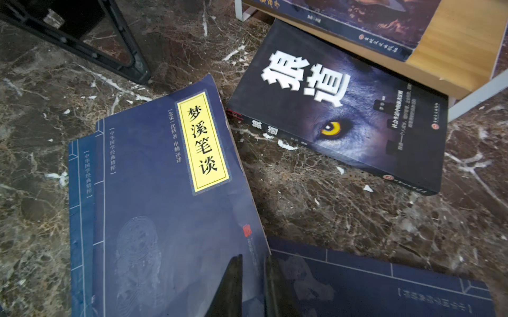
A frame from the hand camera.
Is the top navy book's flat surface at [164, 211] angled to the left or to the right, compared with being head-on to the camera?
Left
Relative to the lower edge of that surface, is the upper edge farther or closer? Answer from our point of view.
Farther
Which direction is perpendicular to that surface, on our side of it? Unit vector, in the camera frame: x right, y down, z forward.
[-0.11, -0.39, -0.91]
